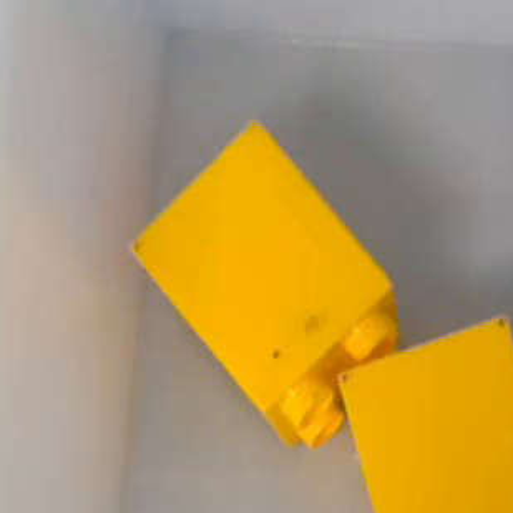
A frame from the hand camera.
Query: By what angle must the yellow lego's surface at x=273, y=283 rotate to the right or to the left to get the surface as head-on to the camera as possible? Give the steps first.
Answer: Normal (right, down, forward): (-0.18, -0.32, -0.93)
Result: turn it 10° right
